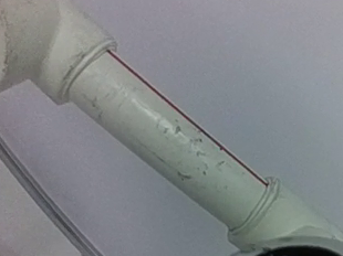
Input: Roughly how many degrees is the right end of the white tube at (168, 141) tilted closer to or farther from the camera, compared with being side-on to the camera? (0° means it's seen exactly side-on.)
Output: Farther by 8°
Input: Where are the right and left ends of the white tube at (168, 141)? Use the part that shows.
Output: (253, 211) and (84, 69)
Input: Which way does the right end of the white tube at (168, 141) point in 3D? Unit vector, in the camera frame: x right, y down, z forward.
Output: (0.76, 0.64, 0.11)
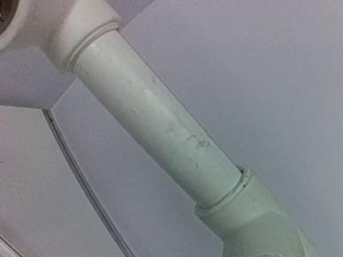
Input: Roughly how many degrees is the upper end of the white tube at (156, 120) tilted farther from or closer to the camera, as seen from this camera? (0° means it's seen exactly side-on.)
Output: Closer by 1°
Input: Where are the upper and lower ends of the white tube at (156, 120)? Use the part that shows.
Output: (89, 44) and (225, 195)
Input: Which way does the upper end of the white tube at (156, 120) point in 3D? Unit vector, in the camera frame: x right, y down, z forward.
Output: (-0.67, -0.74, -0.07)
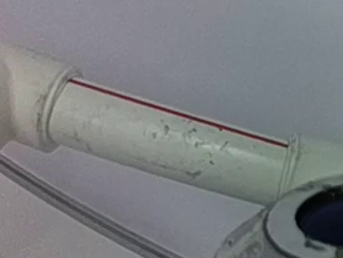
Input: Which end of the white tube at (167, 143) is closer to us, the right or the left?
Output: Right
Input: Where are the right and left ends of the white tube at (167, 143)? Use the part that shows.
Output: (282, 177) and (53, 106)
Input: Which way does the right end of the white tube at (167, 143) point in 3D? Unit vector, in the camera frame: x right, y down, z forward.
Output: (0.95, 0.29, -0.14)
